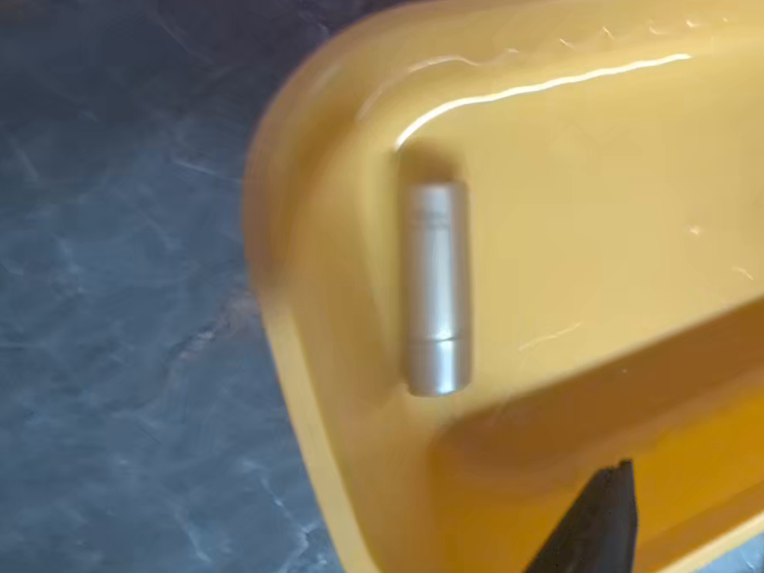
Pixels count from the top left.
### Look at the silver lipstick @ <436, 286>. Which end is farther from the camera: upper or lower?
Lower

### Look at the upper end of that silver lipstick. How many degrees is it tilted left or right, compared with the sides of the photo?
1° left

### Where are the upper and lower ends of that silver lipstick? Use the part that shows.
<435, 180> and <438, 396>

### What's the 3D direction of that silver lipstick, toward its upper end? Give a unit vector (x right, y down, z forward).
x=-0.06, y=-0.99, z=-0.15

